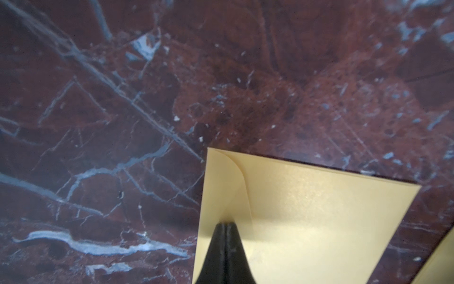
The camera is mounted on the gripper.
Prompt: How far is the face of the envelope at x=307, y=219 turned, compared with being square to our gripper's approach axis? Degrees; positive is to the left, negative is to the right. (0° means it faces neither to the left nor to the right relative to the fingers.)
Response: 4

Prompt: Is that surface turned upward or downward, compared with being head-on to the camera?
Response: Downward

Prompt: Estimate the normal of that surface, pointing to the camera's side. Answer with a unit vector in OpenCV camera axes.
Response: (-0.06, 0.28, -0.96)

